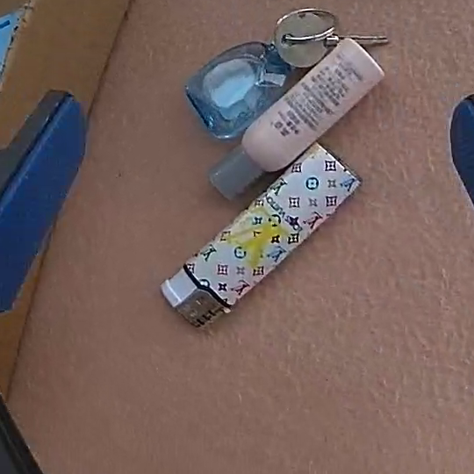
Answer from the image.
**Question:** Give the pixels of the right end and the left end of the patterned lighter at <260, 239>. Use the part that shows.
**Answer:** <338, 160> and <177, 312>

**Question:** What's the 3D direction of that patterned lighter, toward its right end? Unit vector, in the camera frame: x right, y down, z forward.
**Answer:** [0.69, -0.69, -0.23]

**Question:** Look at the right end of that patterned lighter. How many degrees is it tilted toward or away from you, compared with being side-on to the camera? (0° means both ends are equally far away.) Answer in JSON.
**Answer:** {"direction": "toward", "degrees": 12}

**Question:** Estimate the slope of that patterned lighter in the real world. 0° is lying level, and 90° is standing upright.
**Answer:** 1°

